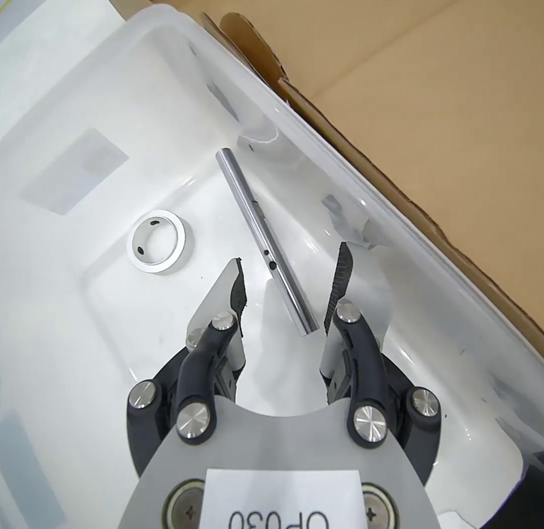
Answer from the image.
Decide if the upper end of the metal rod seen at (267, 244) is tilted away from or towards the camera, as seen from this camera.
away
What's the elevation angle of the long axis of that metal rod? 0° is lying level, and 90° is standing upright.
0 degrees
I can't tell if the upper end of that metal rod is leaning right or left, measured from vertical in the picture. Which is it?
left
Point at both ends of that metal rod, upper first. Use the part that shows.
(221, 149) and (309, 333)
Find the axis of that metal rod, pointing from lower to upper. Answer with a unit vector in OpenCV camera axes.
[-0.41, -0.88, 0.23]
